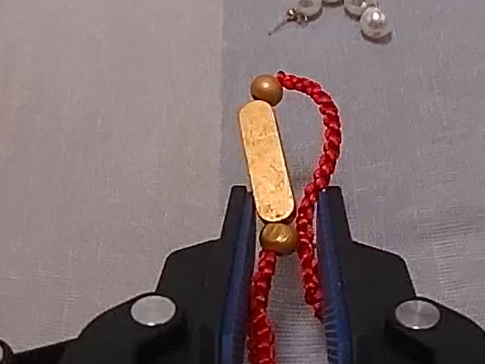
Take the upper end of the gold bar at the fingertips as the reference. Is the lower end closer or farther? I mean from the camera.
closer

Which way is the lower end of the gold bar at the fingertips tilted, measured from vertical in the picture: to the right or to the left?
to the right

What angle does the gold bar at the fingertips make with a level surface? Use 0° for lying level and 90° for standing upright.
4°

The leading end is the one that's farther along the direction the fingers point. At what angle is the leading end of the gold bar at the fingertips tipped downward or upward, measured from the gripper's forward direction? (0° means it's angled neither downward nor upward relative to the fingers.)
upward by 38°

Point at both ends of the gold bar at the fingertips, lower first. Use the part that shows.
x=277, y=222 and x=254, y=100

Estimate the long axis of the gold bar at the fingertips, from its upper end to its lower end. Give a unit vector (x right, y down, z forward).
(0.14, 0.89, -0.43)

